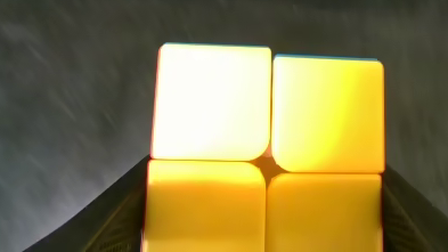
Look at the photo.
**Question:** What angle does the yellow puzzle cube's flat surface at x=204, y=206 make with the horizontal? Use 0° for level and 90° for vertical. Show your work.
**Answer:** Normal (right, down, forward): x=-0.07, y=0.03, z=-1.00
Up: x=-0.05, y=-0.06, z=-1.00
Result: 5 degrees

